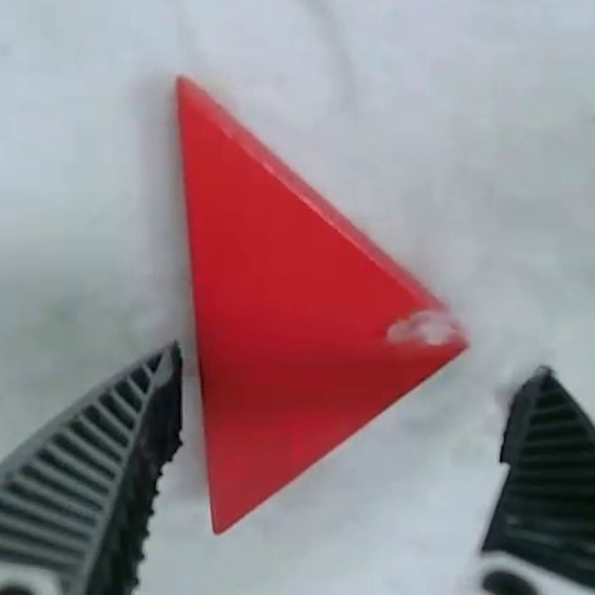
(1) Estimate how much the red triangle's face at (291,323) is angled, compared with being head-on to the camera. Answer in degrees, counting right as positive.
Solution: 7
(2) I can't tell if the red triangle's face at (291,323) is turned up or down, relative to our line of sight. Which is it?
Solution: Down
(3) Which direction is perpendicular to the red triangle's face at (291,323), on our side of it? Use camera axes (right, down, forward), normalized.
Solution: (0.10, 0.53, -0.84)
